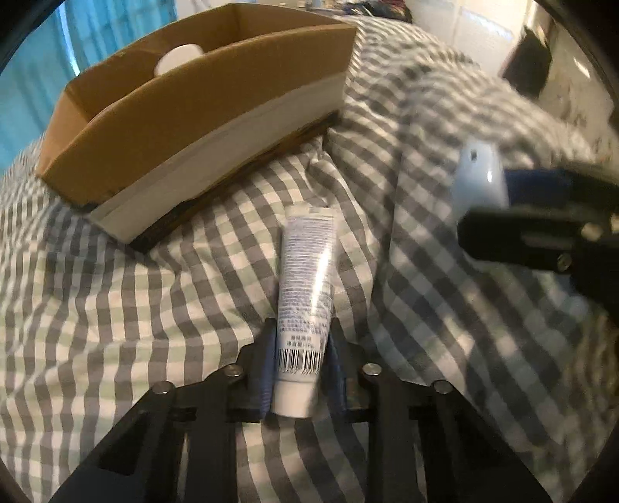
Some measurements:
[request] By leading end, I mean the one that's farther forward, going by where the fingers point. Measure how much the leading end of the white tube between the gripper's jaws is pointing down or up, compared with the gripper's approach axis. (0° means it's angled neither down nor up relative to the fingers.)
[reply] up by 49 deg
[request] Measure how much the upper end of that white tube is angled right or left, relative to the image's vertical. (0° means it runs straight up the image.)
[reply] right by 6 deg
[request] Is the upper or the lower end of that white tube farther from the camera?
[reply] the upper end
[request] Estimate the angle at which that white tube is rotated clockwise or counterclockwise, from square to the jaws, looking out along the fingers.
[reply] clockwise by 8 deg
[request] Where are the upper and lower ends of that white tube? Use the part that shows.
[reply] (314, 207) and (293, 417)
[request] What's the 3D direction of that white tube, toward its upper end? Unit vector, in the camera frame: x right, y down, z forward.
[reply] (0.08, -0.87, 0.49)
